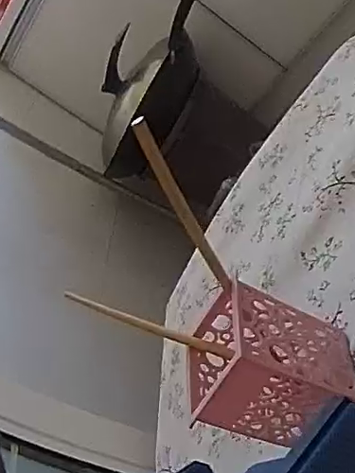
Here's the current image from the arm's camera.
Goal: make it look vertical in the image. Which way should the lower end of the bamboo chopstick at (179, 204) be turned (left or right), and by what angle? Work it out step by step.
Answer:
Ends: lower (229, 287); upper (136, 119)
Result: Turn it 29° left.
